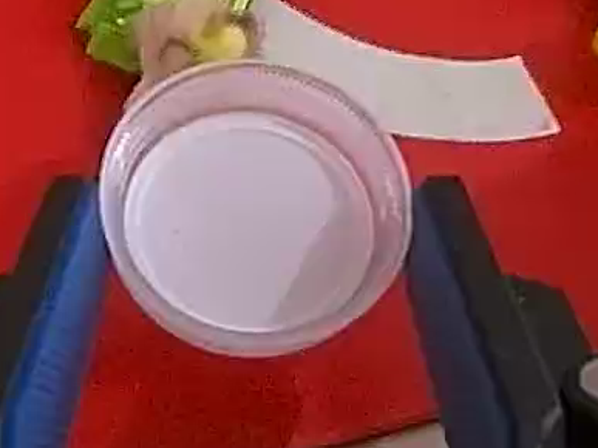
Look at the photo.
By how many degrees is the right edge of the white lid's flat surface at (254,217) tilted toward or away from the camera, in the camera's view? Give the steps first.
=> Normal (right, down, forward): (0.13, -0.30, -0.94)
Result: Away from the camera by 5 deg.
